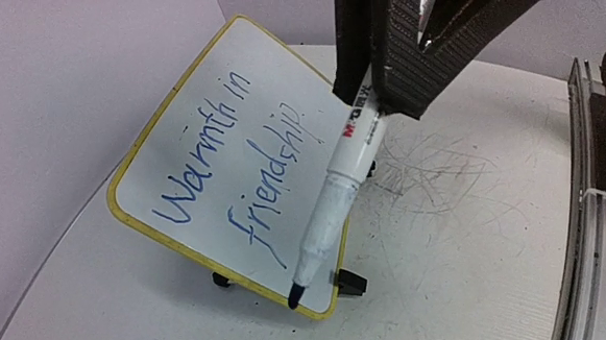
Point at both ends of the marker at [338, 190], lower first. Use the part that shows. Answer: [289, 307] and [386, 72]
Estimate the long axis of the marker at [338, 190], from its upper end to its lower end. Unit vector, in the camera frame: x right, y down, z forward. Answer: (-0.37, 0.93, -0.03)
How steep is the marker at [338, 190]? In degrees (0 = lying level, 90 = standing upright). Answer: 31 deg
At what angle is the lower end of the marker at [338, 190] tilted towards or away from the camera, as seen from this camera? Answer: 1 deg towards
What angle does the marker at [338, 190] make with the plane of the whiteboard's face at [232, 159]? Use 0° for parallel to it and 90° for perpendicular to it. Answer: 37 deg
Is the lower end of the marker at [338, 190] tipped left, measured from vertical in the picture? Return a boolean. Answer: True
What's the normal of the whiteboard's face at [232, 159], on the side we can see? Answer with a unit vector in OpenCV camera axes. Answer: (0.67, -0.40, -0.62)
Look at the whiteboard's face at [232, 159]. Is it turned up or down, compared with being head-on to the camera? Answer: Up
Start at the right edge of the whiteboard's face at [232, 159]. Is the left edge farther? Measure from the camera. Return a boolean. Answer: False
